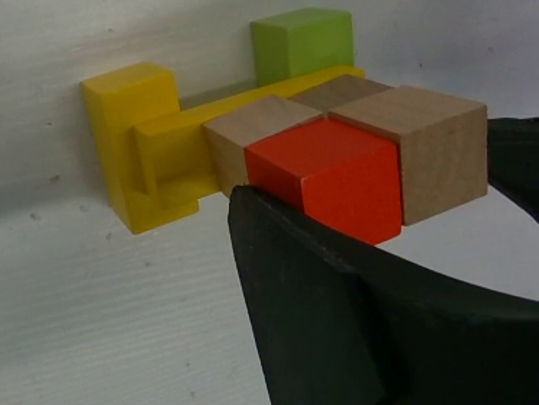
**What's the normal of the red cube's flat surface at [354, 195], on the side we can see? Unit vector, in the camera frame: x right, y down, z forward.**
[0.56, 0.37, -0.74]

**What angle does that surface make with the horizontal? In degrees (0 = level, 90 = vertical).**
3°

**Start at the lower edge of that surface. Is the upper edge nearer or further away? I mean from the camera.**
nearer

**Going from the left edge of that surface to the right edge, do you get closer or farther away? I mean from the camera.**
farther away

